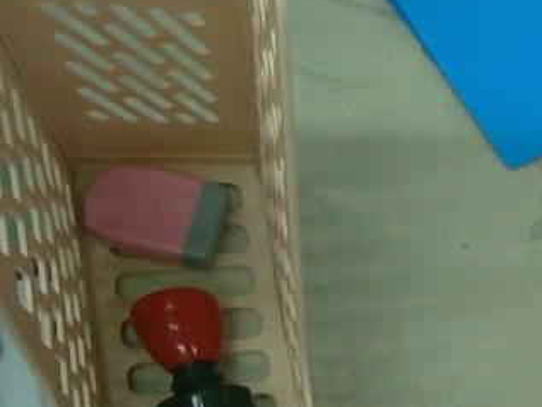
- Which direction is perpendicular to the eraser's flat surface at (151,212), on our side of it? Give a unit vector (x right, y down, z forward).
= x=-0.05, y=-0.37, z=-0.93
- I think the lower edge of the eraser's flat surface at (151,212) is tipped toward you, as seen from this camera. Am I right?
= Yep.
